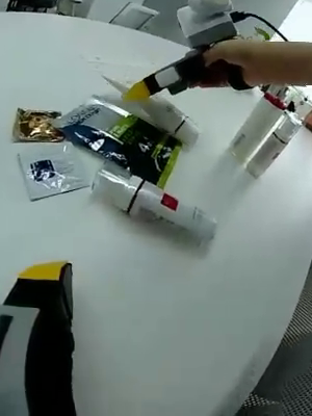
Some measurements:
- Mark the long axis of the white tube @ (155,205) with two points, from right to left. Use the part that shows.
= (215,231) and (95,177)
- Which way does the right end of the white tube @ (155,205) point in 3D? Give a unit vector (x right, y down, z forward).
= [0.92, 0.40, 0.01]
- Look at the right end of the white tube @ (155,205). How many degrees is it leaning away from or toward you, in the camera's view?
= 0 degrees.
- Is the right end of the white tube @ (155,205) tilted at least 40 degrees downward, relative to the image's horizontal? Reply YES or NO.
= NO
